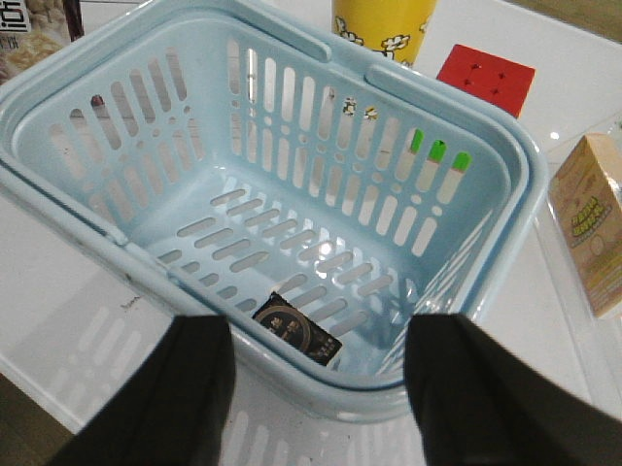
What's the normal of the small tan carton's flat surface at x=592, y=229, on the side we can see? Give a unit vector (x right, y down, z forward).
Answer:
(-1.00, -0.03, -0.08)
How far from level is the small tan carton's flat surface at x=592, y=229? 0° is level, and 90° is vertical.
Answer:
89 degrees
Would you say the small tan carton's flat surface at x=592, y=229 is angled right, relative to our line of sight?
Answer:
No
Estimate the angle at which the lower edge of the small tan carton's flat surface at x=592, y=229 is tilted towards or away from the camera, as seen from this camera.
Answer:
3 degrees towards
